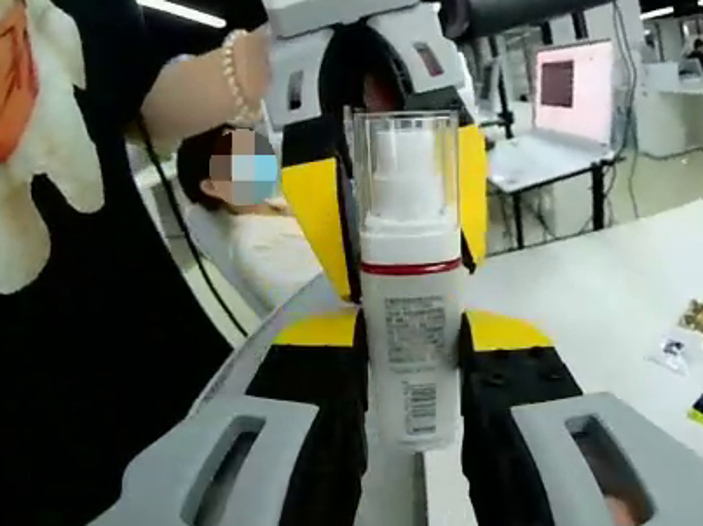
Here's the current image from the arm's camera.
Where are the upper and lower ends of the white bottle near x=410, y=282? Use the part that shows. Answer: x=402, y=112 and x=419, y=449
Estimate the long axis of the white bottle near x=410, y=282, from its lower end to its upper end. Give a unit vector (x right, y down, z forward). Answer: (-0.06, -0.98, -0.21)
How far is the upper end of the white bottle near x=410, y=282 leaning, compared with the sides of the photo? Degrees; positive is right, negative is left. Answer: -3
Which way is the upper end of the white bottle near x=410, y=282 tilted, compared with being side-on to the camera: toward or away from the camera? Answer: toward the camera
